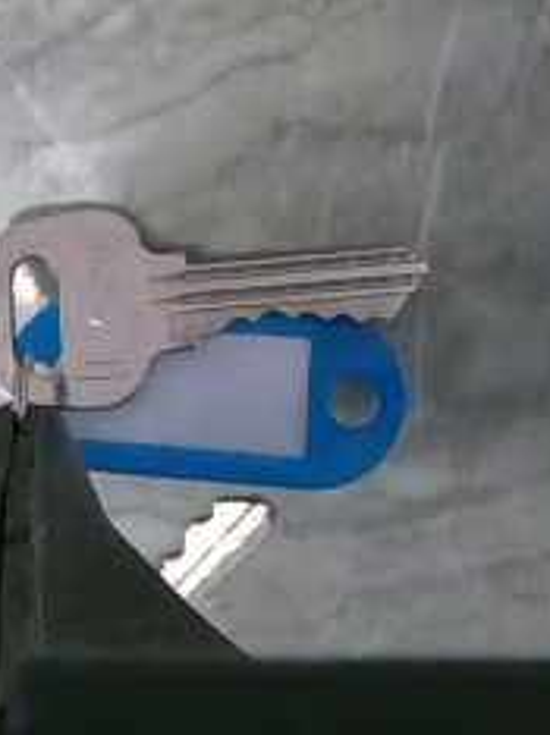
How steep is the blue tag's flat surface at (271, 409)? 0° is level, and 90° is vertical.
6 deg
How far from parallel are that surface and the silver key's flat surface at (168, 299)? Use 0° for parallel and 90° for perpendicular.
8 deg
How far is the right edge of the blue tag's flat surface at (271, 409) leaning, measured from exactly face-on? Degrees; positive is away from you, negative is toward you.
-2
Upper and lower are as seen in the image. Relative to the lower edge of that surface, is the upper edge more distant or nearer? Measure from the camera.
nearer
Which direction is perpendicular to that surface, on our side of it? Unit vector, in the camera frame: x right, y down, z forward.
x=-0.02, y=0.39, z=-0.92
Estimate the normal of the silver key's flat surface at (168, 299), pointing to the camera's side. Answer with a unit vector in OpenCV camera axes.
x=-0.05, y=0.27, z=-0.96
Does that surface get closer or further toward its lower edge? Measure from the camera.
further
